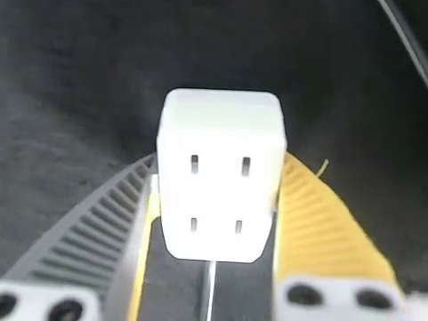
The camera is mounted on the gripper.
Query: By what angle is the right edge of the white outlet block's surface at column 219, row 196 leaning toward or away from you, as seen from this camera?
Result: away by 2 degrees
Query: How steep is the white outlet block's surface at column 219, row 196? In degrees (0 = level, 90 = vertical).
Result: 7 degrees
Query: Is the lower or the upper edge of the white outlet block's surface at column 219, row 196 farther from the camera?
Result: lower
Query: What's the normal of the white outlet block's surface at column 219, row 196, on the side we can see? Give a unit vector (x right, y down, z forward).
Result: x=0.01, y=0.71, z=-0.70
